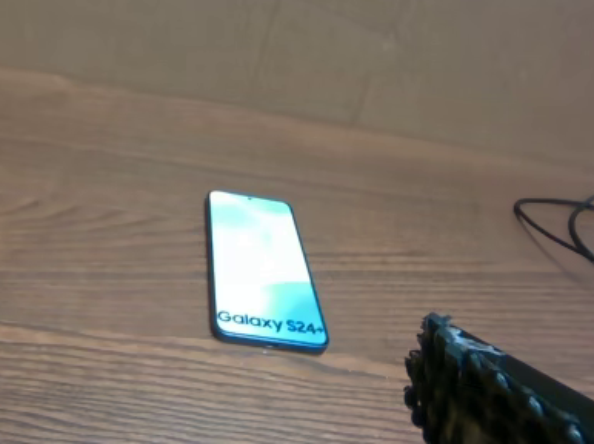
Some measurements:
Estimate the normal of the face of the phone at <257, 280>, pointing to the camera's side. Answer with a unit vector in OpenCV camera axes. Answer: (0.31, -0.78, -0.55)
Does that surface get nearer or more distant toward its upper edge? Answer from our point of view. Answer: More distant.
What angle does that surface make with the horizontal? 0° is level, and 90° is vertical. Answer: 1°.
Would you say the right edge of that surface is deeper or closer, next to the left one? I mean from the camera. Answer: Deeper.
